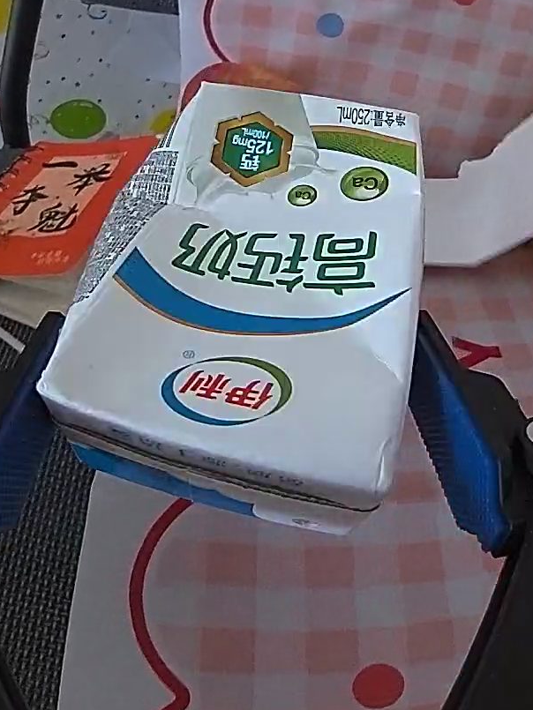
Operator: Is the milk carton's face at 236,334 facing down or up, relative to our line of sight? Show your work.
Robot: Normal (right, down, forward): [0.02, -0.57, -0.82]
Result: Up.
